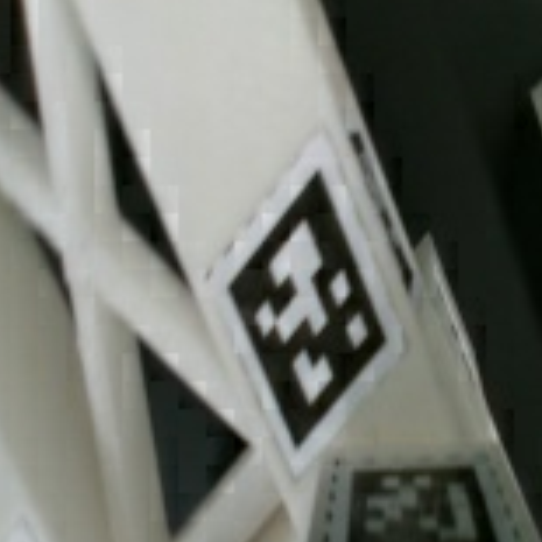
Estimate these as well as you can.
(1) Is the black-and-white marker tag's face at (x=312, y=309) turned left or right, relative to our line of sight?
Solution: left
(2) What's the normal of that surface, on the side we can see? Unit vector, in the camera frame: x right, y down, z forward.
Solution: x=-0.26, y=0.16, z=-0.95
